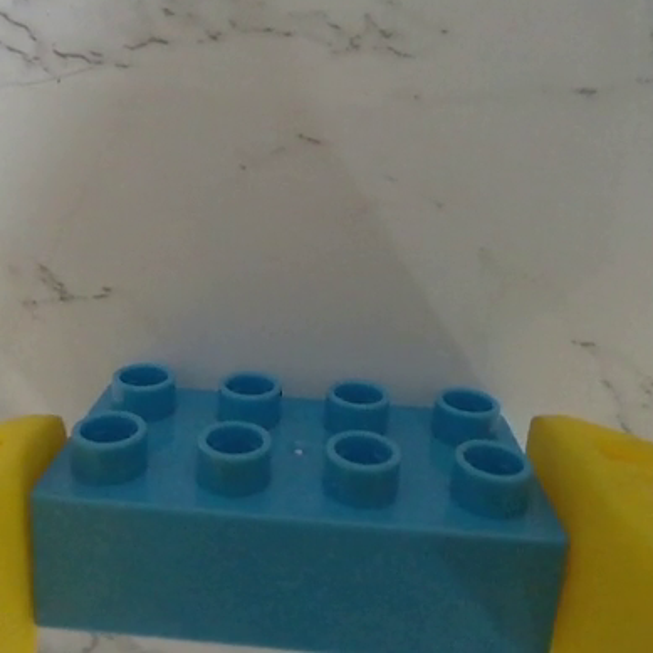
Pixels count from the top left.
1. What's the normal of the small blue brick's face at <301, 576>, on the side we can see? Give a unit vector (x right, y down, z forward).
[0.00, 0.29, -0.96]
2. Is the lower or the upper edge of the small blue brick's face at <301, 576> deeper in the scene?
lower
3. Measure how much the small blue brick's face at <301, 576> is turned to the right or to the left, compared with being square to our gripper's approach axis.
2° left
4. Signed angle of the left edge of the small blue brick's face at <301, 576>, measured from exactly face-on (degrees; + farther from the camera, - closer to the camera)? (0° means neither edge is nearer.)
3
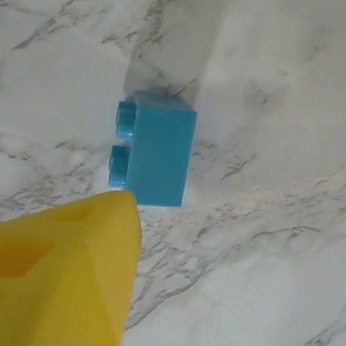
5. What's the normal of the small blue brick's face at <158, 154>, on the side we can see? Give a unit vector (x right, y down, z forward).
[0.12, 0.30, -0.95]
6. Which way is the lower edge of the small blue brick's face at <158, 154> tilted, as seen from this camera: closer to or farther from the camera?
farther
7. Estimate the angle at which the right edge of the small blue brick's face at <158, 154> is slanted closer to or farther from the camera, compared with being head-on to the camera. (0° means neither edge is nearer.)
5° farther
